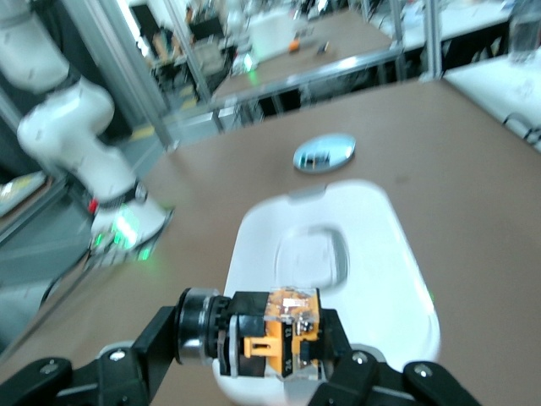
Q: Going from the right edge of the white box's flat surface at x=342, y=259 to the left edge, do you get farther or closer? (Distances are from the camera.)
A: Farther
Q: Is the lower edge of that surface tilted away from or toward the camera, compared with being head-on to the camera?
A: Toward the camera
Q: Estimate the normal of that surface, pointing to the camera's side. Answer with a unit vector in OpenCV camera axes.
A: [-0.32, -0.78, -0.54]
